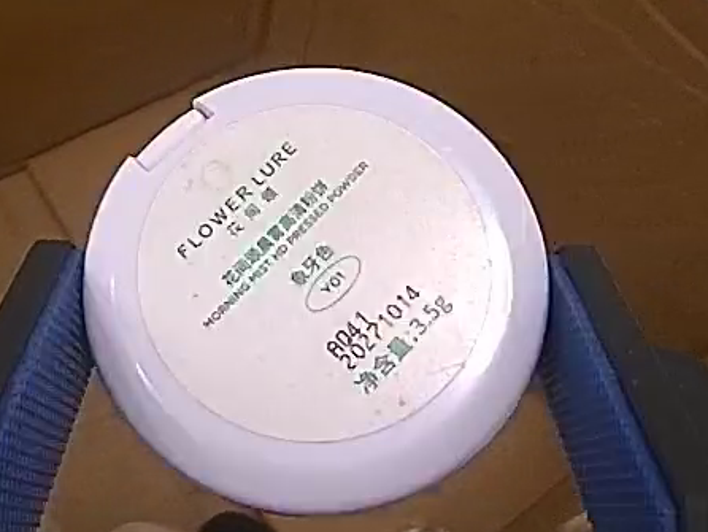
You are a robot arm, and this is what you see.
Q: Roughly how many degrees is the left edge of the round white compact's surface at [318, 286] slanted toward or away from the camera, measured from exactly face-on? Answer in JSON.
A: {"direction": "none", "degrees": 0}
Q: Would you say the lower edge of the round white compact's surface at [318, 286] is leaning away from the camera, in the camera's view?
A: No.
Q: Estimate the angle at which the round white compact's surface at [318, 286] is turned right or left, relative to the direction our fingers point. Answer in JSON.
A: {"direction": "left", "degrees": 2}
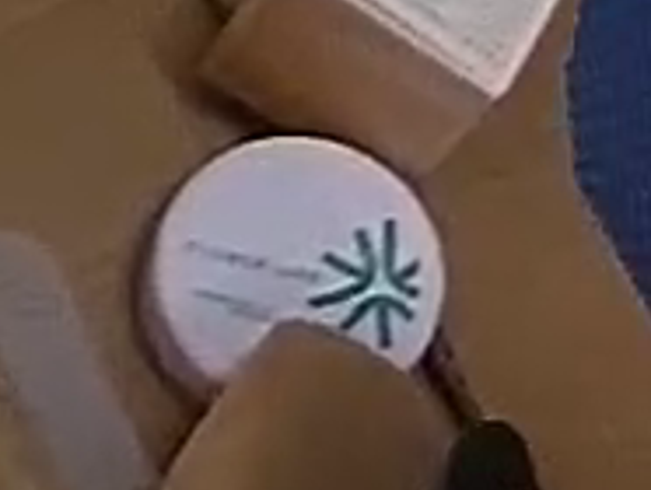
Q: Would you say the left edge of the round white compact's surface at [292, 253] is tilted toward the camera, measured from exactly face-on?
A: Yes.
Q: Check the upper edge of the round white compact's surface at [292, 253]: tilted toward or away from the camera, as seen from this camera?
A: Away.
